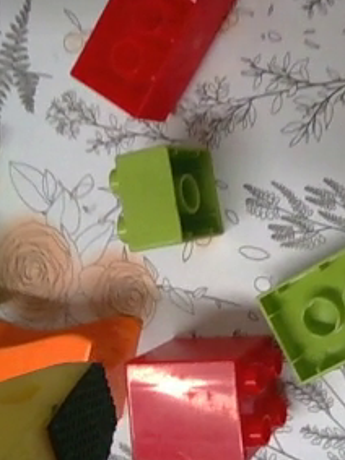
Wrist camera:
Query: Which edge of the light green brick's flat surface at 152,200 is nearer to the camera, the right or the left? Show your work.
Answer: Normal (right, down, forward): [-0.48, 0.08, -0.87]
Result: right
